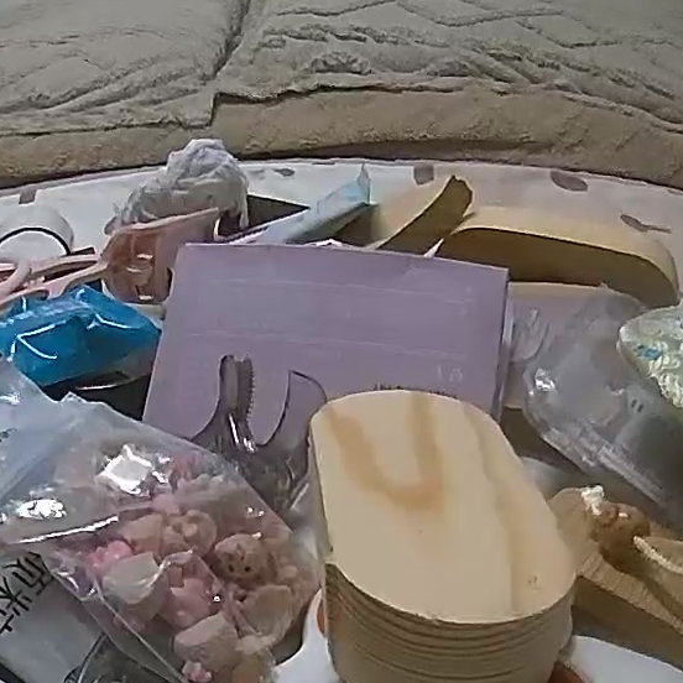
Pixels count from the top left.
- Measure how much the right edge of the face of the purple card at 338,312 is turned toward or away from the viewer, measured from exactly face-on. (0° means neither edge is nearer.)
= toward by 8 degrees
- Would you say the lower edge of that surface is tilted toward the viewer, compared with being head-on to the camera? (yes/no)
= yes
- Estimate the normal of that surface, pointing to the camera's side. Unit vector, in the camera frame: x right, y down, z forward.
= [-0.11, -0.53, -0.84]
